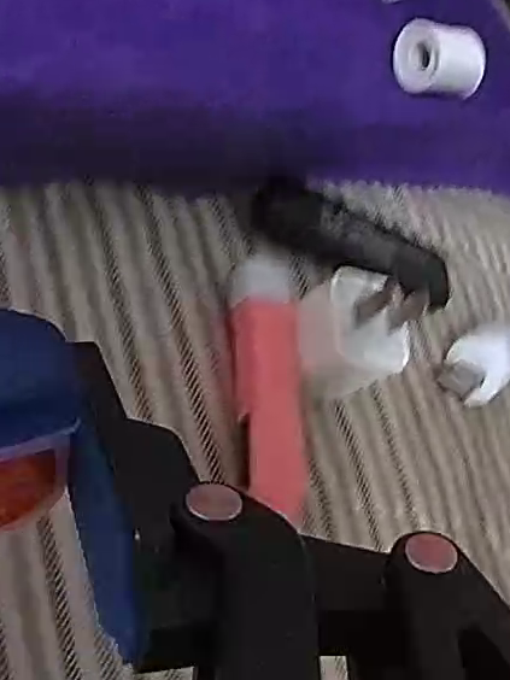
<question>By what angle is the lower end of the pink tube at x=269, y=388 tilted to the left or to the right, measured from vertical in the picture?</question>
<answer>6 degrees to the right</answer>
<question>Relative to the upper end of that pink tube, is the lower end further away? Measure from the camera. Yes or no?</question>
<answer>no</answer>
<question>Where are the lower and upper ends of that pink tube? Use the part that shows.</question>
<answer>x=279, y=526 and x=250, y=249</answer>
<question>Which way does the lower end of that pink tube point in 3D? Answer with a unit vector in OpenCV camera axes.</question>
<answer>[0.13, 0.92, -0.38]</answer>
